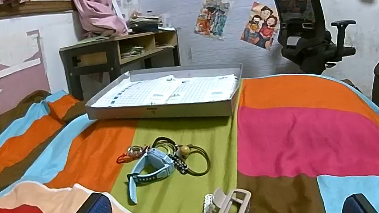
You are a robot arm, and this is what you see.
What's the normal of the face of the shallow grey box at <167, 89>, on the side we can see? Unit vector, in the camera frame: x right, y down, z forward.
x=-0.13, y=-0.90, z=-0.41
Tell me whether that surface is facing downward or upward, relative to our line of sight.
Up.
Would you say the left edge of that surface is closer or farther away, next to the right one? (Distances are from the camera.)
Farther away.
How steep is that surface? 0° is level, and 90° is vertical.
3°.
